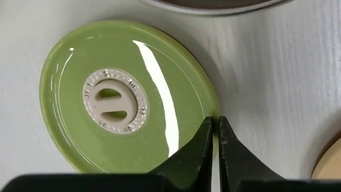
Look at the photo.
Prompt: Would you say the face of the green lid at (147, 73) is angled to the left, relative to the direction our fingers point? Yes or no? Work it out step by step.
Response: Normal (right, down, forward): (-0.37, 0.36, -0.86)
Fingers: (0.11, -0.79, 0.60)
Result: yes

